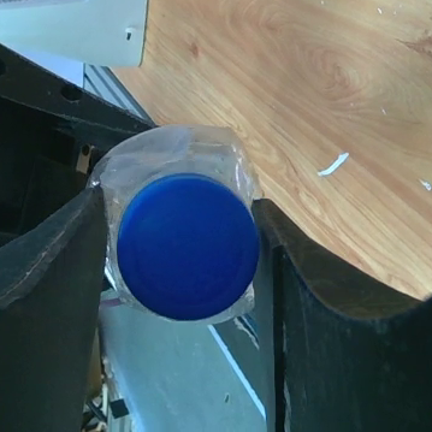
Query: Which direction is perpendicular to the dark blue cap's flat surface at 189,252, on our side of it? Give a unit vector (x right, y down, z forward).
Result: [0.04, 0.17, -0.98]
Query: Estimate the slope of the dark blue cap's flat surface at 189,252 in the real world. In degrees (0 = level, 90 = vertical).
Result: 65°
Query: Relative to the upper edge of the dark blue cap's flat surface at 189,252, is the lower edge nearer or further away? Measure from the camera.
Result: further away
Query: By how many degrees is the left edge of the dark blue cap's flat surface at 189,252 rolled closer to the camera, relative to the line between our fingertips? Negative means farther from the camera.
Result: 2
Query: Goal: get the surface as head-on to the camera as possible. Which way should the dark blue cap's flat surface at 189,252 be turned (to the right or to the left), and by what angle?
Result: 0°
